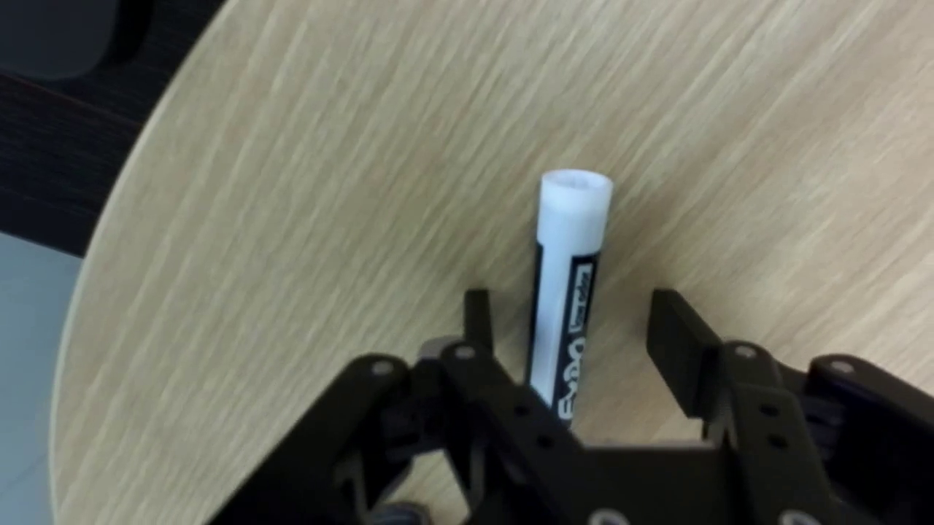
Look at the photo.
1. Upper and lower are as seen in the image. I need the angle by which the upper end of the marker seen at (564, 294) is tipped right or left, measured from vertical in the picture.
right by 6 degrees
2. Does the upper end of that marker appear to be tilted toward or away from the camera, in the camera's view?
toward
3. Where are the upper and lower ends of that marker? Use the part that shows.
(578, 170) and (549, 422)
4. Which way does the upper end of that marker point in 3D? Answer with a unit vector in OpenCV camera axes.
[0.02, -0.91, -0.42]
